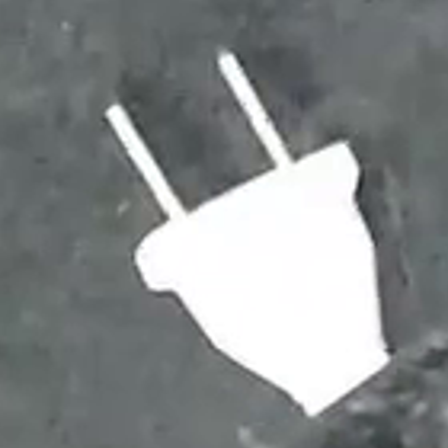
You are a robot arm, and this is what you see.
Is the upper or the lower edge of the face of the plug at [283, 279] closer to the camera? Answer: The upper edge
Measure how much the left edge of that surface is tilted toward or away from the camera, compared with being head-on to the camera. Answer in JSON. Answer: {"direction": "away", "degrees": 4}
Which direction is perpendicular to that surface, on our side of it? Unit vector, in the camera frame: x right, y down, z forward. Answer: [-0.10, 0.28, -0.95]
